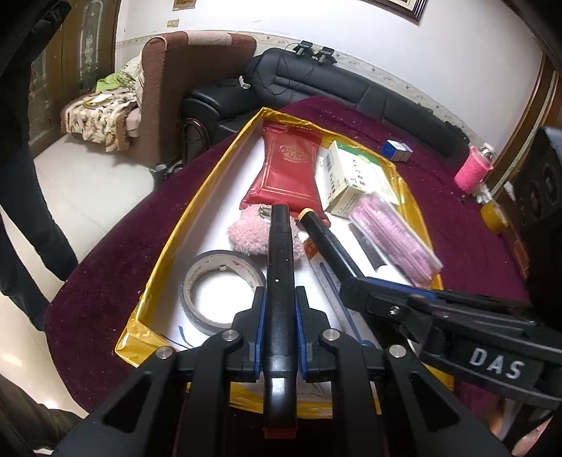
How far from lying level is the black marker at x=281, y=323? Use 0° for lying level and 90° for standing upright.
12 deg

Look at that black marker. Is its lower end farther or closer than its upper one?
Closer

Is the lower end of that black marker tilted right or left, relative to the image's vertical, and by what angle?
0 deg

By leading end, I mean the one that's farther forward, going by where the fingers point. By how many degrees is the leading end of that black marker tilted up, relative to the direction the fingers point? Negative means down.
24

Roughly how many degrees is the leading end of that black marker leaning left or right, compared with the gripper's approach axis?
0 deg

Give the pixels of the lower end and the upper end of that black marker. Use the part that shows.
x=280, y=439 and x=281, y=204

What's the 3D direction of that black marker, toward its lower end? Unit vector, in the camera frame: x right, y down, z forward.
[0.00, 0.60, -0.80]

